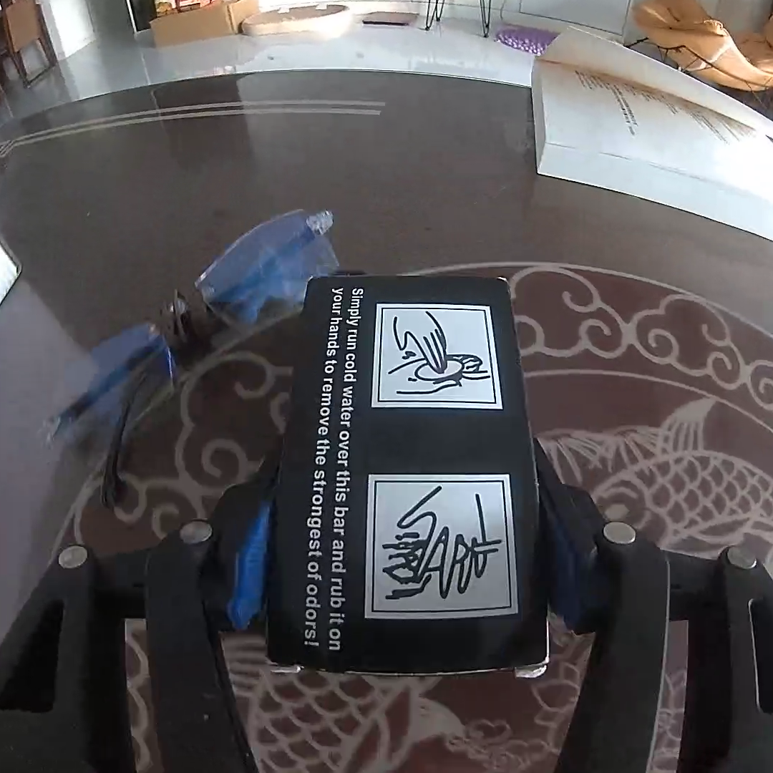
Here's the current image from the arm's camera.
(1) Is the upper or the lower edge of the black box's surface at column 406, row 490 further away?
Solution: Upper.
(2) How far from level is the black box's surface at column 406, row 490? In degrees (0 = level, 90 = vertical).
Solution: 1 degree.
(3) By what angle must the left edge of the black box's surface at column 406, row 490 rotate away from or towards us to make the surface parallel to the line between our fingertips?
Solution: 0 degrees.
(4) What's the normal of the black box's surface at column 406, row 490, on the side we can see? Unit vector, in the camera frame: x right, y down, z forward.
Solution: [-0.02, -0.46, -0.89]
